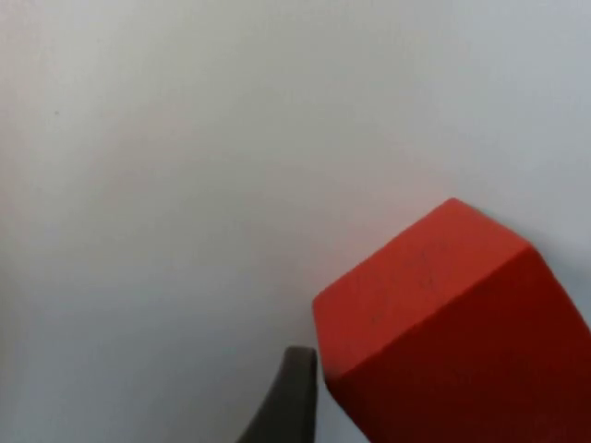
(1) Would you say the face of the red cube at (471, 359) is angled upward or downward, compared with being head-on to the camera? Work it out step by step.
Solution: Normal (right, down, forward): (0.05, 0.25, -0.97)
Result: downward
